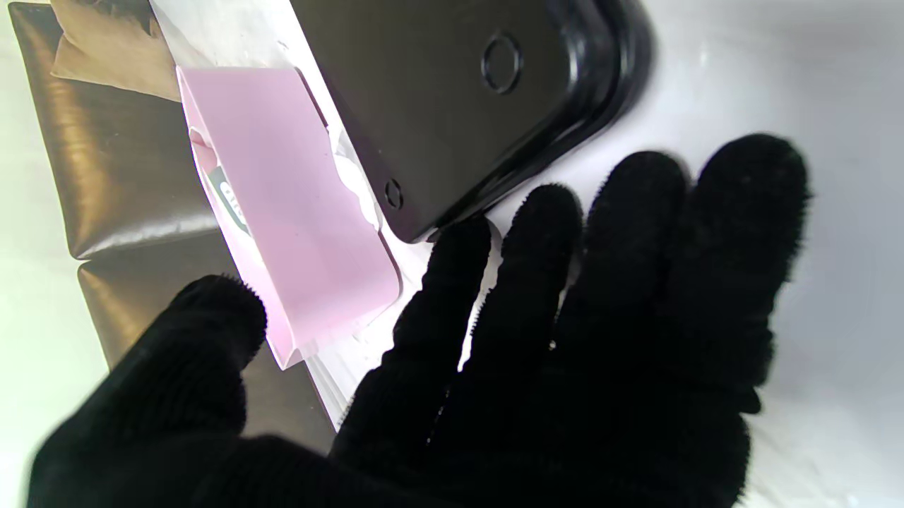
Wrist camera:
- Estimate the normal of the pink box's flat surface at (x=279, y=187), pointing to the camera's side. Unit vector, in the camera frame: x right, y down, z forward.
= [0.48, -0.41, -0.77]
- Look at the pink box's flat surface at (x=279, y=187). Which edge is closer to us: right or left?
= Left.
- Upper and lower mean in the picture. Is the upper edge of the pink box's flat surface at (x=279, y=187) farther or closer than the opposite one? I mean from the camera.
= Farther.
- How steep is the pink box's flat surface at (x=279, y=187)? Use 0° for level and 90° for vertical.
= 87°.
